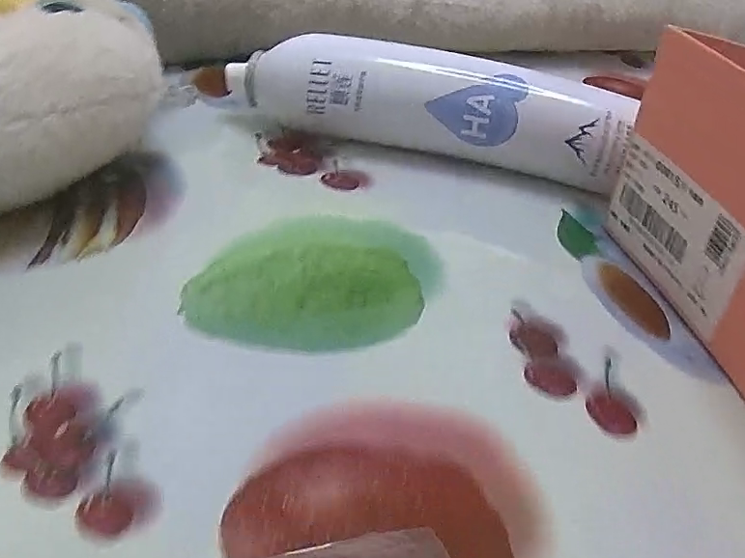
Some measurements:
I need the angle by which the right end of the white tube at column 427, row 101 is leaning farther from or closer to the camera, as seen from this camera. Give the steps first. Ends: right column 625, row 155; left column 225, row 73
Axis, left to right (right, down, forward): x=0.97, y=0.22, z=-0.10
Result: Closer to the camera by 5°
